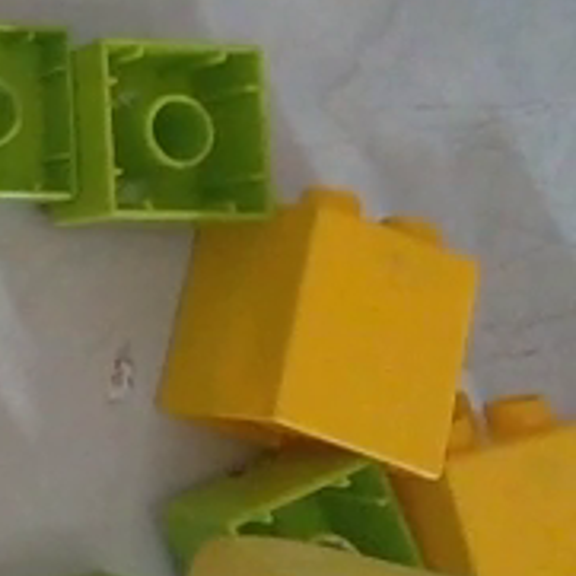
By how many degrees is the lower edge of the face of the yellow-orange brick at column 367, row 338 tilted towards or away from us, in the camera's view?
2 deg towards
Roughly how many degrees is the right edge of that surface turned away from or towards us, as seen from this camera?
41 deg away
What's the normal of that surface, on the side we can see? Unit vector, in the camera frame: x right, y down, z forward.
x=0.62, y=-0.05, z=-0.78
